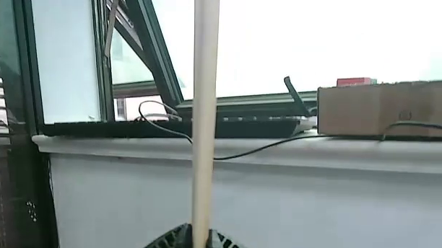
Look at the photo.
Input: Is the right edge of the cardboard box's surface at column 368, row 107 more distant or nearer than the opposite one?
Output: Nearer
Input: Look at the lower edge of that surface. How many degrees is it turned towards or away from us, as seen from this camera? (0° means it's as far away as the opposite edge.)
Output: Away from us by 6 deg
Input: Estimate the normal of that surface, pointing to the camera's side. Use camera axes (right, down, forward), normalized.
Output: x=-0.58, y=0.15, z=-0.80
